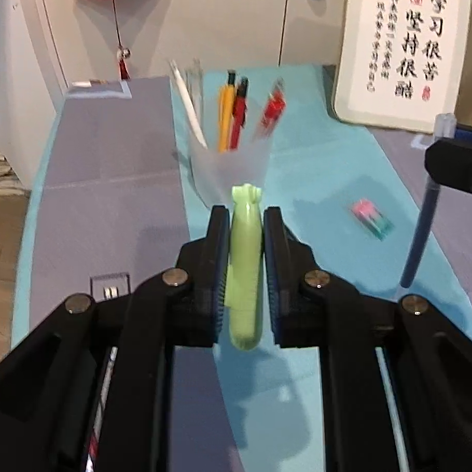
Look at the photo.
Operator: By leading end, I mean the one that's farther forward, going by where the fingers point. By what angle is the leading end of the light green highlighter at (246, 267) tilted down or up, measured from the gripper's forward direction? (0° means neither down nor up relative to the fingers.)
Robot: 52° up
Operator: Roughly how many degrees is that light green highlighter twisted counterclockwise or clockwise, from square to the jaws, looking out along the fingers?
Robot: 1° counterclockwise
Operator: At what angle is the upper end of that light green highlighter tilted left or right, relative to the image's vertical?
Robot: 1° left
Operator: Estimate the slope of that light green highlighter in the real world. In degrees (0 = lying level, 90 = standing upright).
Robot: 24°
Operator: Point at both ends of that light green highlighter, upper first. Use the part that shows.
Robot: (245, 184) and (246, 350)
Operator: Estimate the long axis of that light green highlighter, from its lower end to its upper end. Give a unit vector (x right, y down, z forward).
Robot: x=0.00, y=-1.00, z=0.08
